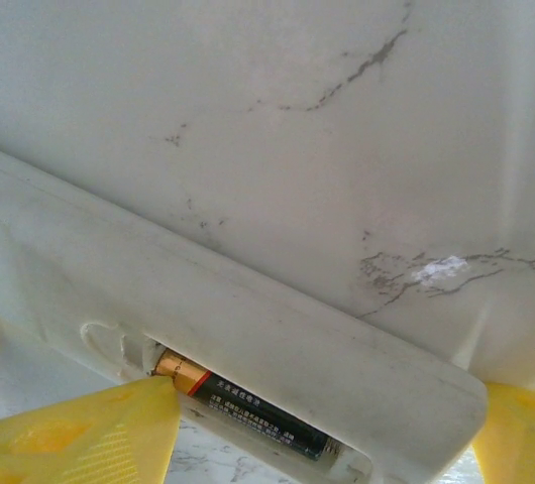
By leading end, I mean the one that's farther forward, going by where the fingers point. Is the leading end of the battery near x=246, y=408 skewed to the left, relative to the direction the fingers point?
yes
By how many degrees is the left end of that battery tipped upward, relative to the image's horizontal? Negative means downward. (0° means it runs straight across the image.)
28
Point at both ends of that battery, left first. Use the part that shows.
x=158, y=361 and x=336, y=455
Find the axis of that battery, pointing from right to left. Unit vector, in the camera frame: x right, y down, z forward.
x=-0.88, y=-0.42, z=0.24
